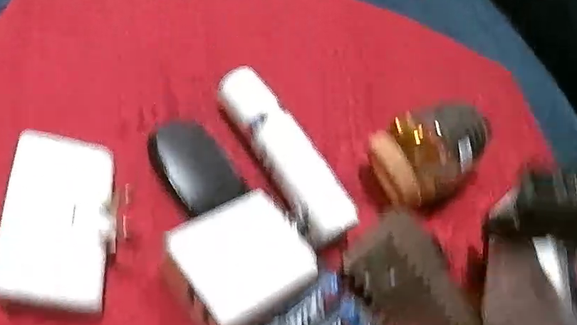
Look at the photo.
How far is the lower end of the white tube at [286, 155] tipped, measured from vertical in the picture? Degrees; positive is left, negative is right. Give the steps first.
Ends: lower [342, 239]; upper [225, 75]
Result: -35

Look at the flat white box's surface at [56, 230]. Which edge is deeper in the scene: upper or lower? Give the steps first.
Normal (right, down, forward): x=0.54, y=-0.56, z=-0.63
Result: Upper

